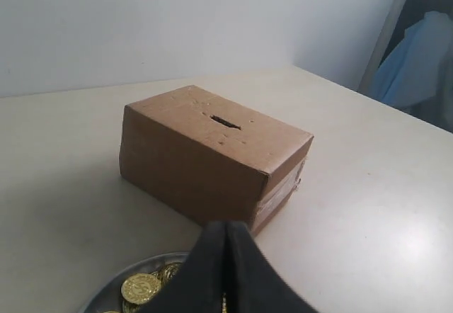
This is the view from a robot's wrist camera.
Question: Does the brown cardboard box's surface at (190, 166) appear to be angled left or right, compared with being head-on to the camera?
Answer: Left.

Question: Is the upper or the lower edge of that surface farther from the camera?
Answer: The lower edge.

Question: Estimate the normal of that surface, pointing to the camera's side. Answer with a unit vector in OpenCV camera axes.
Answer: [-0.53, 0.35, -0.77]

